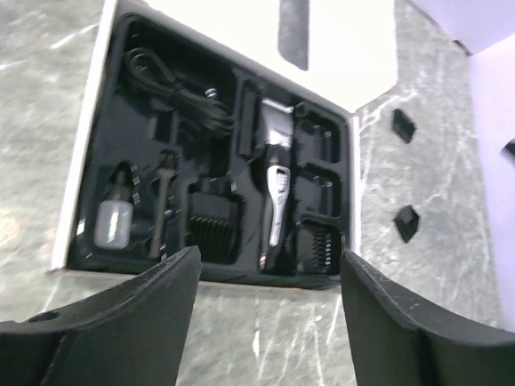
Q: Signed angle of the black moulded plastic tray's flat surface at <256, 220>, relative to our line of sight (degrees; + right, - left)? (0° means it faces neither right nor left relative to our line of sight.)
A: 37
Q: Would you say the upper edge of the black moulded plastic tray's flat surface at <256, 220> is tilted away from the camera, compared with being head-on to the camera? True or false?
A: true
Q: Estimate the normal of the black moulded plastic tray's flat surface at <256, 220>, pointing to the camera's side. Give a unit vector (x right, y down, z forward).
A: (0.59, -0.21, -0.78)
